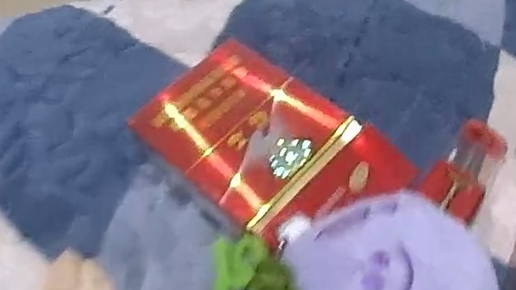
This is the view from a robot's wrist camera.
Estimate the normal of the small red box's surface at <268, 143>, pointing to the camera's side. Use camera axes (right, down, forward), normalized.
[0.03, -0.56, -0.83]
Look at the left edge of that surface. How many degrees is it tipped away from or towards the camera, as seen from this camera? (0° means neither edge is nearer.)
3° towards the camera.
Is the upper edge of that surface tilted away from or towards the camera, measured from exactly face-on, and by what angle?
34° away from the camera.
